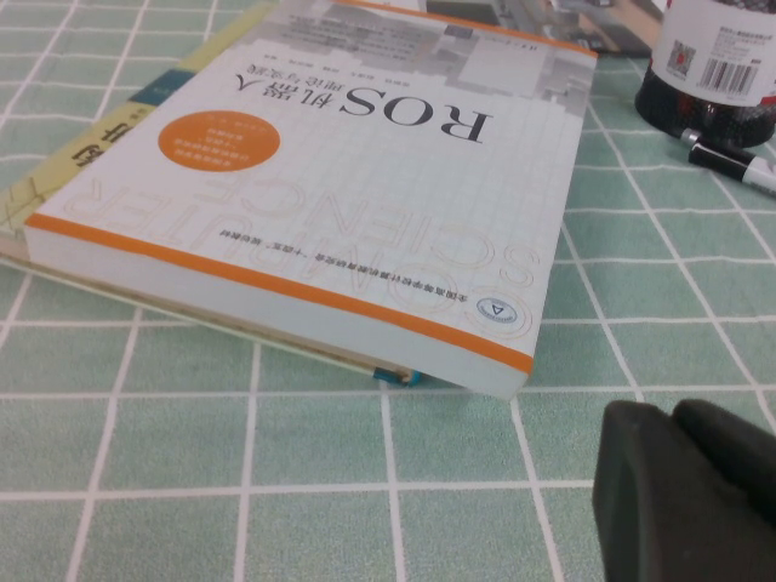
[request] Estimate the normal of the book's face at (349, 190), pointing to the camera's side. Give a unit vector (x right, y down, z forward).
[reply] [0.09, -0.74, -0.67]
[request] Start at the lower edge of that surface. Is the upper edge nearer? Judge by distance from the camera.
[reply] No
